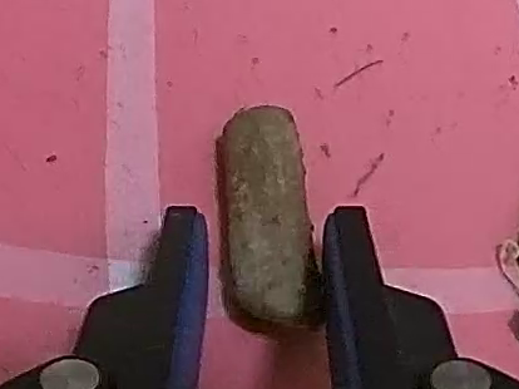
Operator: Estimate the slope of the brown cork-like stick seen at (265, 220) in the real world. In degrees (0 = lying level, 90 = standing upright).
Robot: 1 deg.
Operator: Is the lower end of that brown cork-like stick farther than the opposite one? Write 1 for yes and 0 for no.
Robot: 0
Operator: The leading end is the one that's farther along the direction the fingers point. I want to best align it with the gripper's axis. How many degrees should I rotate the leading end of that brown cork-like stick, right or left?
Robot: Turn it 4 deg right.
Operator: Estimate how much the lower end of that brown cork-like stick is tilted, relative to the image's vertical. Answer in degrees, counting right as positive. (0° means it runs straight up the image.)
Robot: 4
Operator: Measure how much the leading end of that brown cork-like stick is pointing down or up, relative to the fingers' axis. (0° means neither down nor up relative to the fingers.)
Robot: 37 deg up.
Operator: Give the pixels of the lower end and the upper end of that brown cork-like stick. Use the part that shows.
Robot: (274, 333) and (256, 106)
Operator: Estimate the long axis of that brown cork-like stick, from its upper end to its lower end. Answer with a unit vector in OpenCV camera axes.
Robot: x=0.07, y=0.90, z=-0.44
